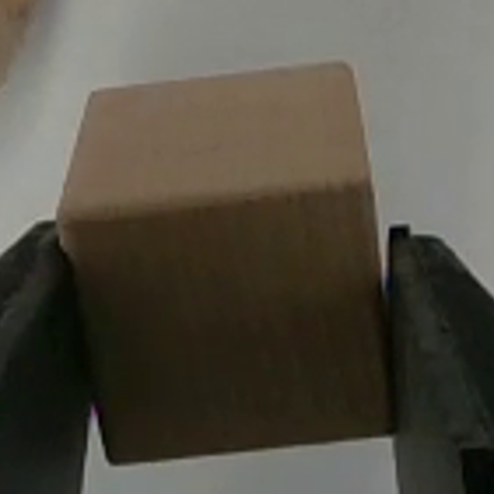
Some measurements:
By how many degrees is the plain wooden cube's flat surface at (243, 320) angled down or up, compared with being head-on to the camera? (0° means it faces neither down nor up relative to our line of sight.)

34 degrees down

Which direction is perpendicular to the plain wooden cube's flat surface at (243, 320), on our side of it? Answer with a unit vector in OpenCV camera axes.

x=-0.03, y=0.51, z=-0.86

